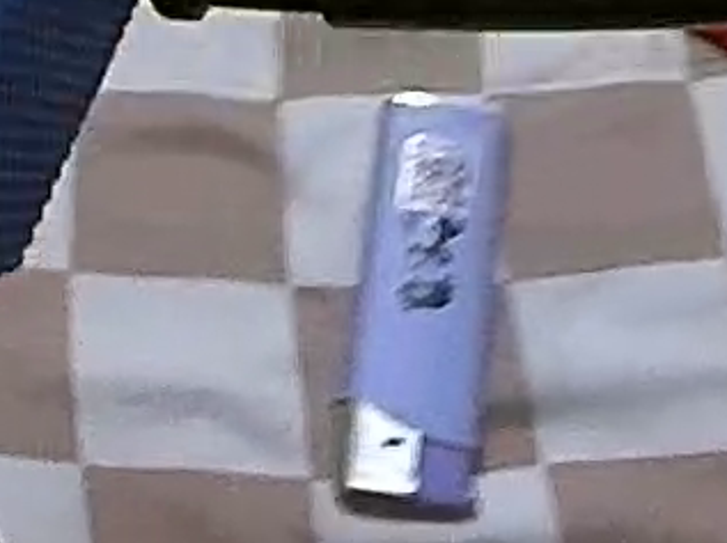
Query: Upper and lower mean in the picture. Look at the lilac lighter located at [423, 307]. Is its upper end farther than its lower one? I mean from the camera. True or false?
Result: true
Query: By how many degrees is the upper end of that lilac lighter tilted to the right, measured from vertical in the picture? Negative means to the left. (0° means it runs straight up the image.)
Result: 5
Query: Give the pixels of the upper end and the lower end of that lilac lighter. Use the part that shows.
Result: [444, 97] and [404, 514]
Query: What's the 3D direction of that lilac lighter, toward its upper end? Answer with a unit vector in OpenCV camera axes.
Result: x=0.13, y=-0.97, z=0.20
